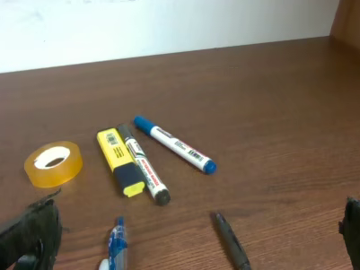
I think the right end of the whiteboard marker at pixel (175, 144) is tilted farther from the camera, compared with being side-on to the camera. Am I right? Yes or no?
no
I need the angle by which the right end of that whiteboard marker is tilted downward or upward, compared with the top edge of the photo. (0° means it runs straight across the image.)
33° downward
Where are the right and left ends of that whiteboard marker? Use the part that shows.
(215, 170) and (135, 118)
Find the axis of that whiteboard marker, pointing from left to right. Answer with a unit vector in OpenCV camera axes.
(0.69, 0.43, -0.58)
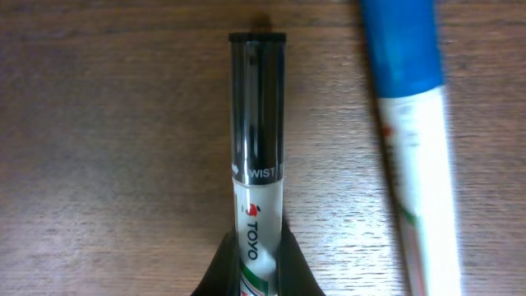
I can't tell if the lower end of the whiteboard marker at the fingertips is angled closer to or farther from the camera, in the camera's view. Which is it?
farther from the camera
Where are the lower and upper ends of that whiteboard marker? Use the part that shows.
(258, 295) and (255, 32)
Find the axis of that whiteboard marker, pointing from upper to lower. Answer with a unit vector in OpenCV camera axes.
(0.01, 0.97, 0.24)
